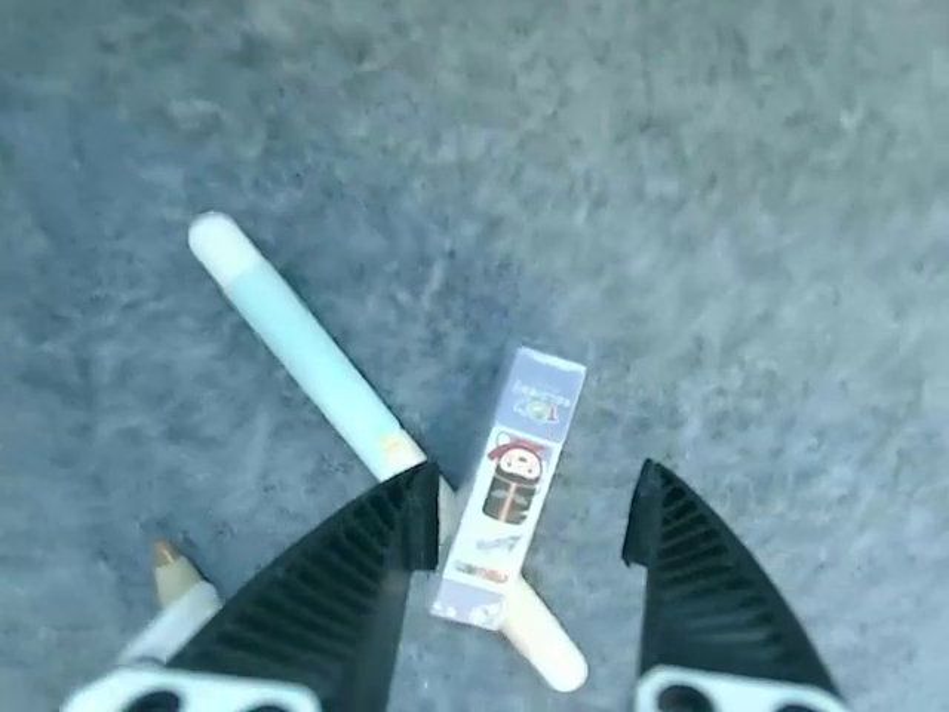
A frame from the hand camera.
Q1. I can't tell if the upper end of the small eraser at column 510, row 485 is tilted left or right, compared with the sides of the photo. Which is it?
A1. Right

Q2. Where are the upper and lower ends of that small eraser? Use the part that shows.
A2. column 552, row 354 and column 465, row 627

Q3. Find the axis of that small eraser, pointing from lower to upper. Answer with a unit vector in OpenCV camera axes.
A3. x=0.31, y=-0.95, z=0.00

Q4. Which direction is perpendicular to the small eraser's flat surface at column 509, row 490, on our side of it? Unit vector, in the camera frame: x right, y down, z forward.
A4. x=0.08, y=0.03, z=-1.00

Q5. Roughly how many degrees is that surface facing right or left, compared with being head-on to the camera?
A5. Right by 8°

